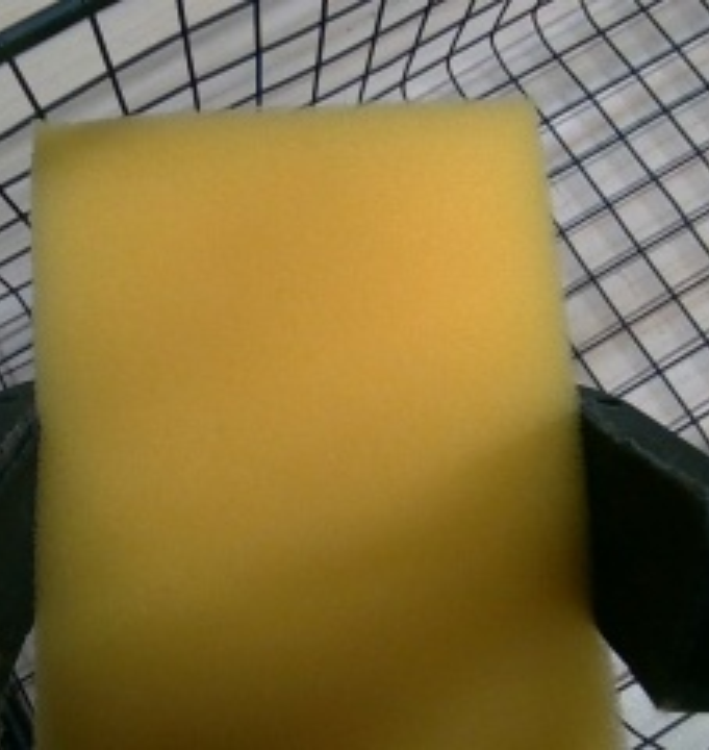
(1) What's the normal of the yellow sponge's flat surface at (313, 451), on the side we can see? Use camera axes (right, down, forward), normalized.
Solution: x=0.17, y=-0.12, z=-0.98
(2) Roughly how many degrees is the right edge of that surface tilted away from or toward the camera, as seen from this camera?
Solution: 6 degrees away from the camera
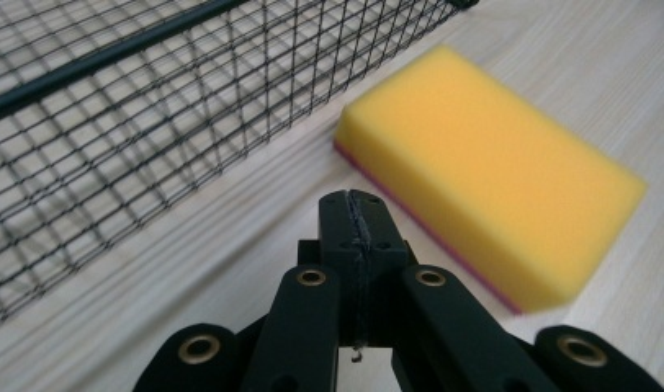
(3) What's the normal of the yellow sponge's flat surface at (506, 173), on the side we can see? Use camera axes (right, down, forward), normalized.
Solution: x=0.11, y=-0.46, z=-0.88
